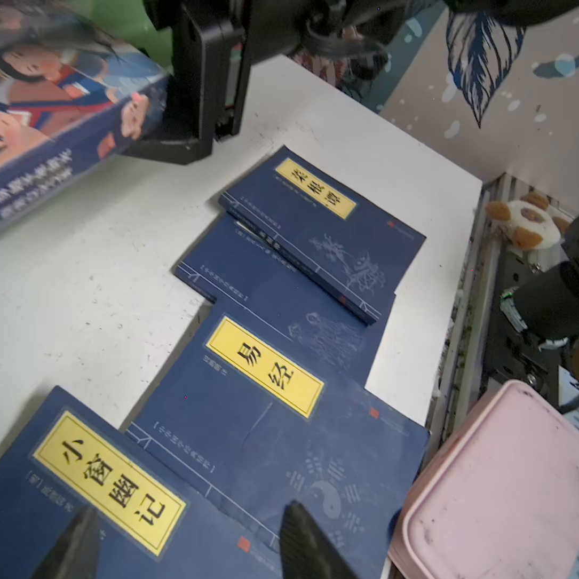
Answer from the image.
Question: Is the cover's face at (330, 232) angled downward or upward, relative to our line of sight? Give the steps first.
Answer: Normal (right, down, forward): x=0.40, y=-0.55, z=-0.73
Result: up

